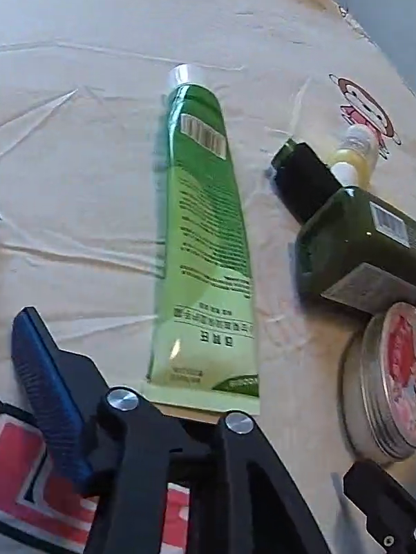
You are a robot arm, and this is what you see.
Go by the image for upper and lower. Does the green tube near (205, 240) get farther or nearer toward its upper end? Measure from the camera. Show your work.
Ends: upper (178, 66); lower (199, 416)
Axis, lower to upper (right, down, forward): [-0.04, -0.88, 0.46]
Result: farther
